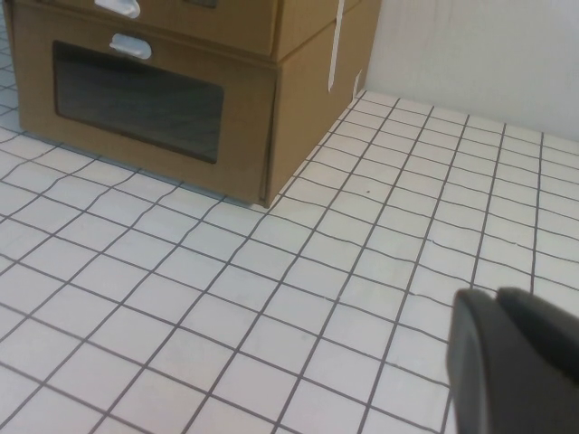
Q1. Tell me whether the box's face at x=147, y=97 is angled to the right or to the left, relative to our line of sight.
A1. to the left

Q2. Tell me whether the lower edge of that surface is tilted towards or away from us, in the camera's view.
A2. away from us

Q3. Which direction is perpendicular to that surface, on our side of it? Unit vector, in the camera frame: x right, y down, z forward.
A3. x=-0.39, y=0.48, z=-0.79

